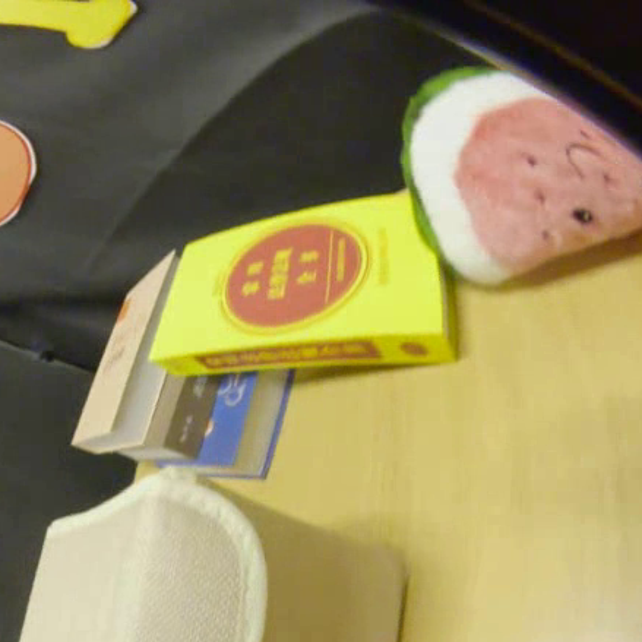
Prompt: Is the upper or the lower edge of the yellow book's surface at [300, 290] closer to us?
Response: lower

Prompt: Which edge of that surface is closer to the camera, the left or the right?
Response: right

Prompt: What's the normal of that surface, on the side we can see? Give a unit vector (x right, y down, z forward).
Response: x=-0.44, y=-0.54, z=-0.72

